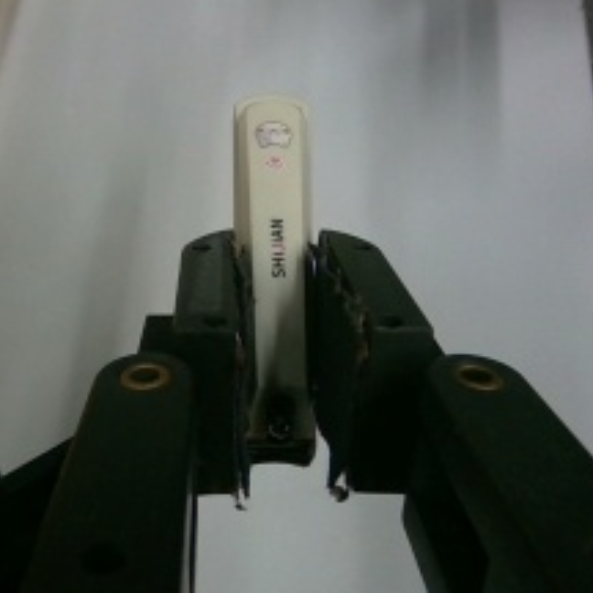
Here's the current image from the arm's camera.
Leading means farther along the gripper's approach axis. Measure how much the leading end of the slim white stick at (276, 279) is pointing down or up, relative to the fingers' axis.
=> 66° up
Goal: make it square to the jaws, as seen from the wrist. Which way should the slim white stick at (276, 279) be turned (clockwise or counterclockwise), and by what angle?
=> turn it 2° clockwise
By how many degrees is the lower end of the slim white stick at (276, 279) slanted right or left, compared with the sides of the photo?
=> 2° right
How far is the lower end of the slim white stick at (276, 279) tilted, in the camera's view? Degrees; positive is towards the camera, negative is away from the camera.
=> 5
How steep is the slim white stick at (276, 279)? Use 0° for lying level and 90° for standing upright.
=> 12°
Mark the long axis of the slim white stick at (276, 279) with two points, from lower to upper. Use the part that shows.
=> (284, 465) and (268, 96)
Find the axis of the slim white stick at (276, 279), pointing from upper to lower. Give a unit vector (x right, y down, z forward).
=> x=0.04, y=1.00, z=-0.05
